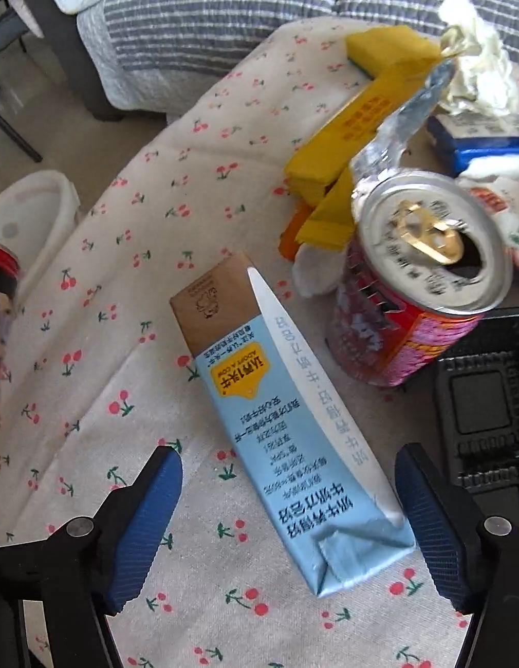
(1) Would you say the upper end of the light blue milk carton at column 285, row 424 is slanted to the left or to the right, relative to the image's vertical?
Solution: to the left
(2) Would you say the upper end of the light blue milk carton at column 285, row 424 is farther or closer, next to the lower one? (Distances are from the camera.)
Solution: farther
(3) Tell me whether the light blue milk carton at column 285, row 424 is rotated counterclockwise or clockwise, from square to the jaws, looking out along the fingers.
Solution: counterclockwise
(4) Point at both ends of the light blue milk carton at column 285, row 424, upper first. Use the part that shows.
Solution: column 207, row 267 and column 369, row 577
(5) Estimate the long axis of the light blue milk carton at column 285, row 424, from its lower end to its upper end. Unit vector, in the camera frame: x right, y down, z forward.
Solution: (-0.43, -0.82, 0.38)
